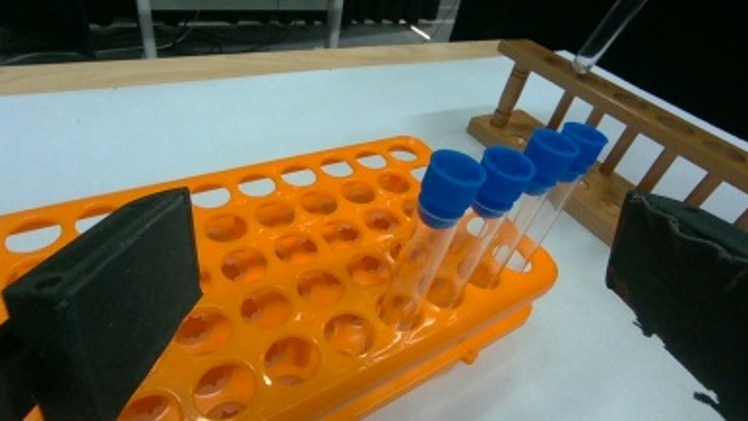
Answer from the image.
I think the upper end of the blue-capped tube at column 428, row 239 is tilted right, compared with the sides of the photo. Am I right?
Yes.
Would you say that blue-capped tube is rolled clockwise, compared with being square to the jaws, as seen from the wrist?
Yes.
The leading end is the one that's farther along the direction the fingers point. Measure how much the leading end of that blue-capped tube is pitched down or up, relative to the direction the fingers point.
66 degrees down.
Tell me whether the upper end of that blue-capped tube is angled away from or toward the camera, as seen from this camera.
Toward the camera.
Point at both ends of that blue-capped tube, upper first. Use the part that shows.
column 463, row 154 and column 393, row 326
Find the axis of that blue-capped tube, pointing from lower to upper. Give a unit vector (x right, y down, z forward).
[0.18, -0.70, -0.69]
